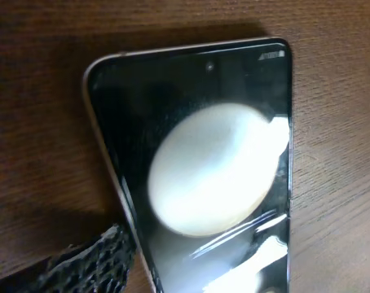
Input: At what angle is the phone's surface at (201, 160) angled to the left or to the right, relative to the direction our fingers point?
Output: 34° right
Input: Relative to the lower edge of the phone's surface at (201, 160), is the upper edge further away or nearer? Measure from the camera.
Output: nearer
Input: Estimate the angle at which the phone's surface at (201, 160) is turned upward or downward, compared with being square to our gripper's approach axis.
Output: 2° up
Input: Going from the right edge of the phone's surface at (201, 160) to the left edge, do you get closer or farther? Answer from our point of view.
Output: closer
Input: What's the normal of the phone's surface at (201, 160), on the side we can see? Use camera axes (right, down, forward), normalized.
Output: [0.33, 0.34, -0.88]
